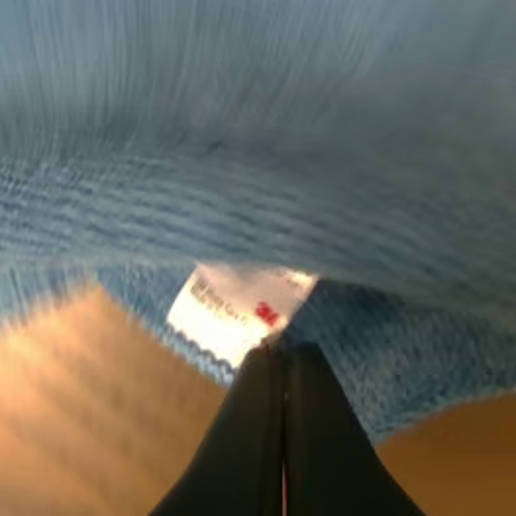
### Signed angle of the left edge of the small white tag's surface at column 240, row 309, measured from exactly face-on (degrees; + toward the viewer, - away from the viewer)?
-8

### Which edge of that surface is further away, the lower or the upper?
The lower edge

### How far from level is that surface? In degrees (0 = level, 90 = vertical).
2 deg

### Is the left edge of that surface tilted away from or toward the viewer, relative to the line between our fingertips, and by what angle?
4 deg away from the viewer

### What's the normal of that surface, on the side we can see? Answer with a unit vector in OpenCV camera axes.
[-0.10, 0.27, -0.96]

